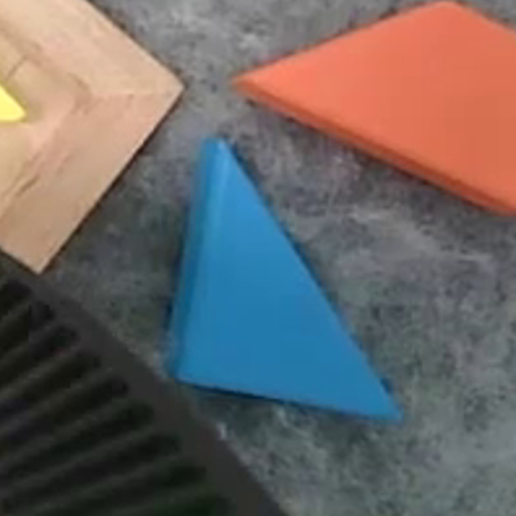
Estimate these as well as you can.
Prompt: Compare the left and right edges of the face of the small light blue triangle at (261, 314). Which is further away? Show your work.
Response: Normal (right, down, forward): (0.36, 0.05, -0.93)
Result: right

